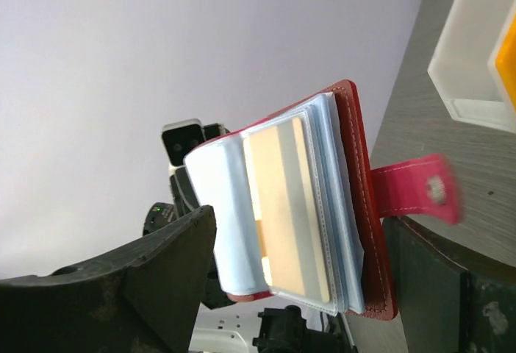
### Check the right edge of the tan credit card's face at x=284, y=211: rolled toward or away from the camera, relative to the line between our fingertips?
toward

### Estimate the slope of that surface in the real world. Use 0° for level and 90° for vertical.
41 degrees

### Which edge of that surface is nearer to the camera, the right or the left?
right

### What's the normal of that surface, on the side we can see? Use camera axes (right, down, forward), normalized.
x=-0.83, y=0.08, z=-0.56

